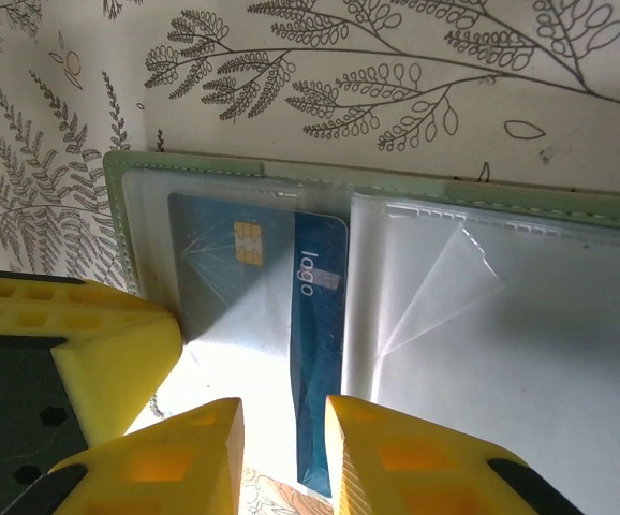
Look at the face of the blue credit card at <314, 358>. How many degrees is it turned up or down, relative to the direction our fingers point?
Up by 3 degrees
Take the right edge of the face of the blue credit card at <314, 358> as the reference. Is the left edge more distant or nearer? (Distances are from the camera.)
More distant
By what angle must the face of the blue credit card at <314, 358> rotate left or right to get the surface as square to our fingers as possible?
Turn it right by 34 degrees
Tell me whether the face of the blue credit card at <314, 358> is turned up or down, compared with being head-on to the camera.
Down
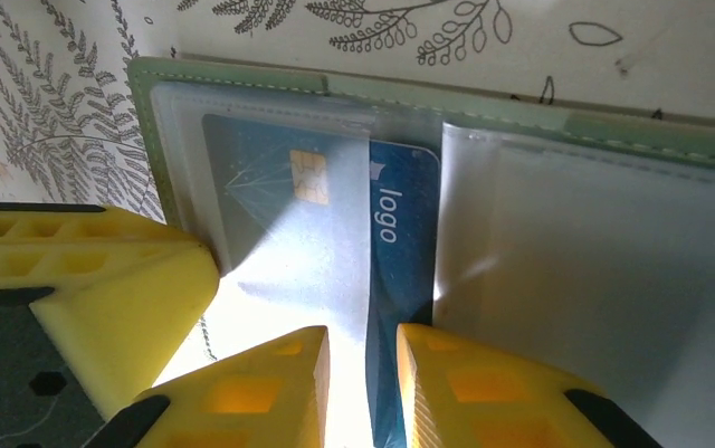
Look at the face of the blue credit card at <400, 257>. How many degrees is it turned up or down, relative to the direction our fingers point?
0 degrees
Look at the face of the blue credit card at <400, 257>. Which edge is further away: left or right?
Left
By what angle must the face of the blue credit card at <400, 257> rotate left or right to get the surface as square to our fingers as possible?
Turn it right by 24 degrees
